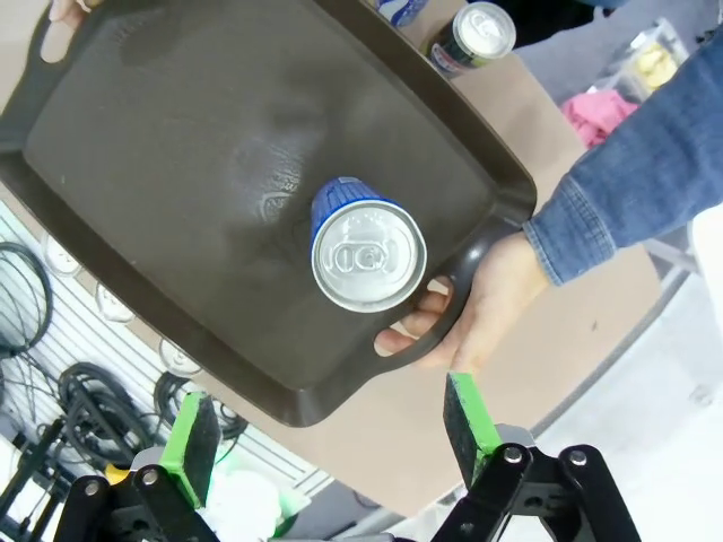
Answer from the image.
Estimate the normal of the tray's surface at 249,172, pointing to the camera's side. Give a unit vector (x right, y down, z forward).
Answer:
(0.10, 0.36, -0.93)
